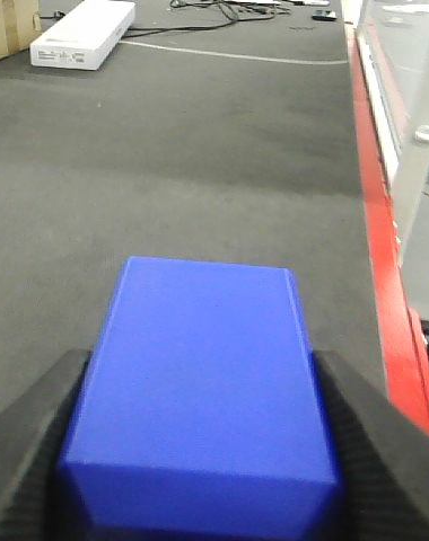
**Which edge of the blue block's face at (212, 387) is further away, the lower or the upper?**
The upper edge

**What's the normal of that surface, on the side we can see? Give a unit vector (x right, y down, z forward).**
x=0.10, y=-0.89, z=-0.45

